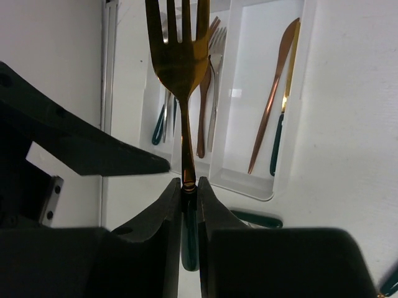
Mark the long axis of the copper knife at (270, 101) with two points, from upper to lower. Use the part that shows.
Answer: (293, 17) and (249, 173)
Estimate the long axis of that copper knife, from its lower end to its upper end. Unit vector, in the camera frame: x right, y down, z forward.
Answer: [0.23, -0.95, -0.20]
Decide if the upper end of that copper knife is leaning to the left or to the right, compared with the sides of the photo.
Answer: right
